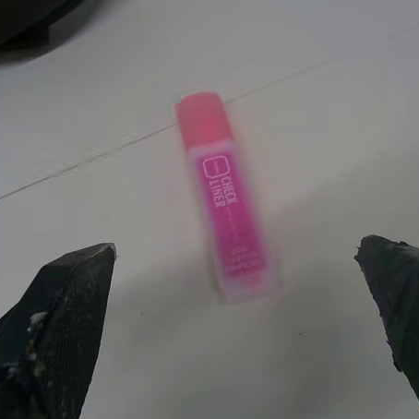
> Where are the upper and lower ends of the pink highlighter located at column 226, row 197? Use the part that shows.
column 201, row 92 and column 251, row 298
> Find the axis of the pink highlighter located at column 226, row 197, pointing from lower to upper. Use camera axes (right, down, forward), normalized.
[-0.18, -0.86, 0.48]
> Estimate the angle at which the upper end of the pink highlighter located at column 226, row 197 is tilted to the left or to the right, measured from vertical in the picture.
To the left by 14 degrees.
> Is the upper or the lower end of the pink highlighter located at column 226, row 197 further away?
The upper end.
